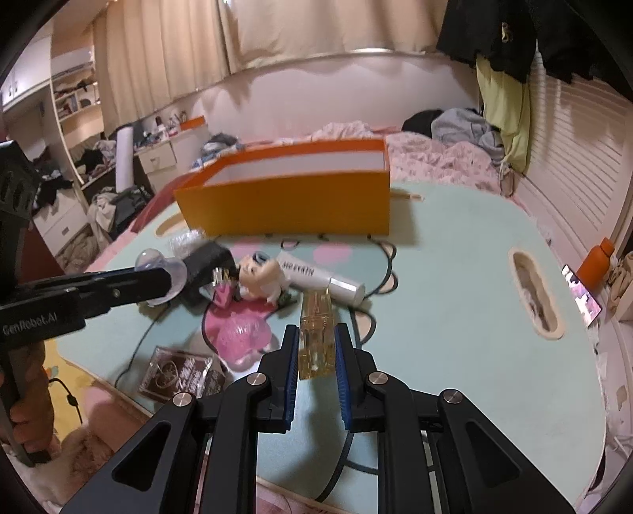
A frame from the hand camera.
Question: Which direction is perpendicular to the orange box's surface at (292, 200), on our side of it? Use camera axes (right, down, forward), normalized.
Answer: x=-0.19, y=0.68, z=-0.70

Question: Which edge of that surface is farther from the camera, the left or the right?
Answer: Left.

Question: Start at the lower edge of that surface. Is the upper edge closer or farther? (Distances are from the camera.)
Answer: Closer.

